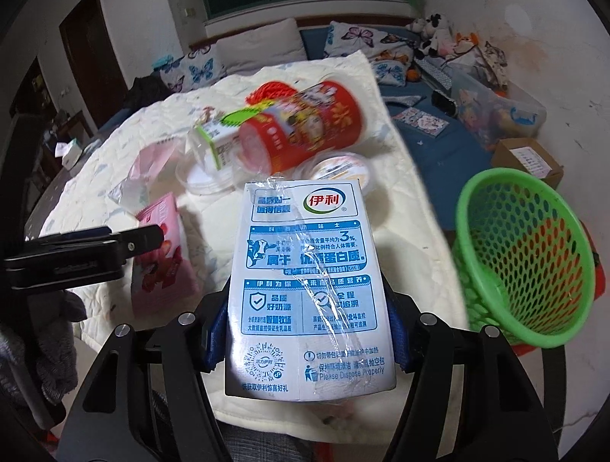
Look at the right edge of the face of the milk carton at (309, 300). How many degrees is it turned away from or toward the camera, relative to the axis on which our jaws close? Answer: Toward the camera by 1°.
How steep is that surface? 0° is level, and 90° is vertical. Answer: 8°.
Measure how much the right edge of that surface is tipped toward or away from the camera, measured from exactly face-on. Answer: 0°.
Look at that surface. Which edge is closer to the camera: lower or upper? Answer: The lower edge.
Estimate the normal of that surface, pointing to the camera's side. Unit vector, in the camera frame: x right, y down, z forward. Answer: (-0.02, -0.53, -0.85)
